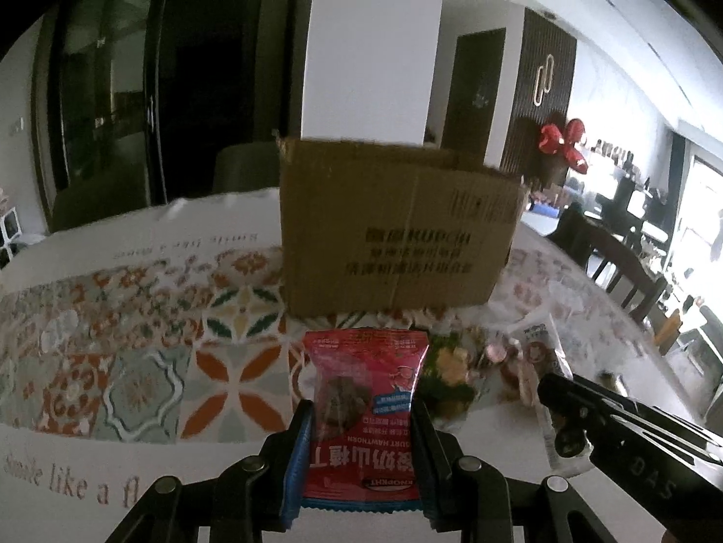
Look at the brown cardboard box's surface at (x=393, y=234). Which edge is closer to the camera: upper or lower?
the upper edge
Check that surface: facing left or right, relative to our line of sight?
right
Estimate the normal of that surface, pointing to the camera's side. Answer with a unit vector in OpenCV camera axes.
[0.22, 0.55, -0.80]
